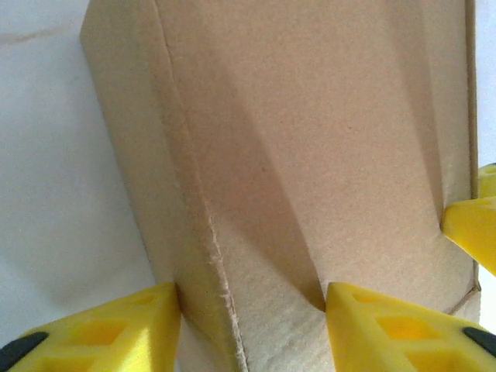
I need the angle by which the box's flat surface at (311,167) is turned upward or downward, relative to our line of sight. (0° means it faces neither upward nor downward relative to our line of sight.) downward by 4 degrees
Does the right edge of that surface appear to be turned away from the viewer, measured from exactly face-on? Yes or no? yes
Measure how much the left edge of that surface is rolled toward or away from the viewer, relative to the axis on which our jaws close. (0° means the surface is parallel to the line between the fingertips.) toward the viewer by 35 degrees
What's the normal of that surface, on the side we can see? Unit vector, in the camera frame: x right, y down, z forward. (0.56, 0.10, -0.82)
